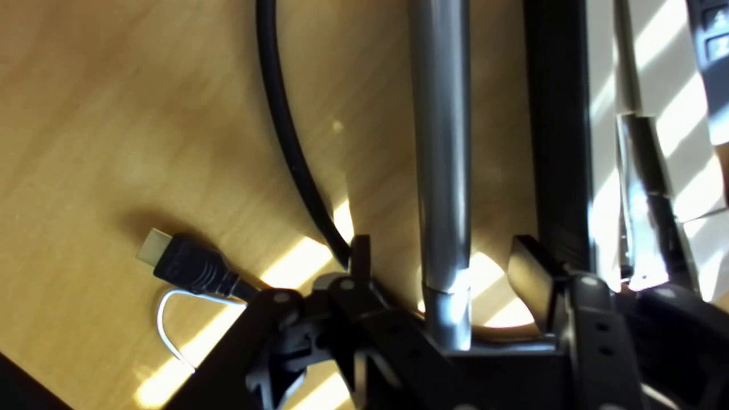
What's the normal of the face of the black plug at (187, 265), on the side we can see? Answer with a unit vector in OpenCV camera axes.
[0.08, -0.15, -0.98]
